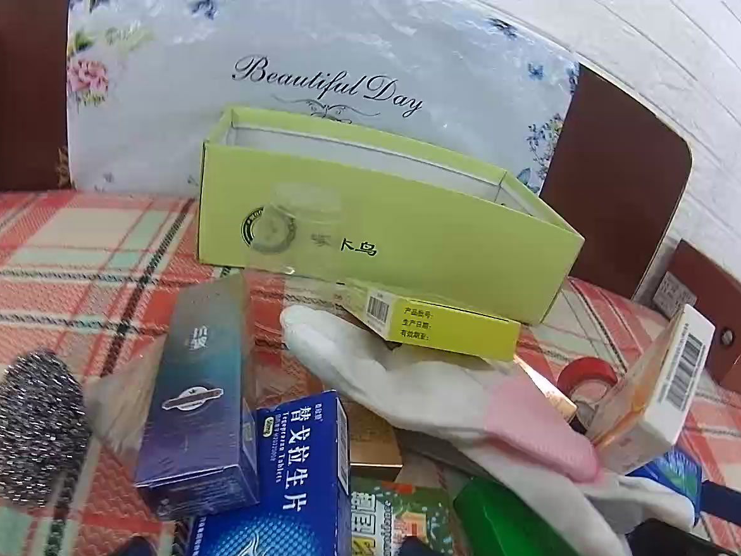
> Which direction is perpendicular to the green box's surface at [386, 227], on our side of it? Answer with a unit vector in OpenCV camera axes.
x=0.14, y=0.54, z=-0.83
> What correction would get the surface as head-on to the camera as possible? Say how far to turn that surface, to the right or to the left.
Turn it 11 degrees left
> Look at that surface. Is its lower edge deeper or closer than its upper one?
Deeper
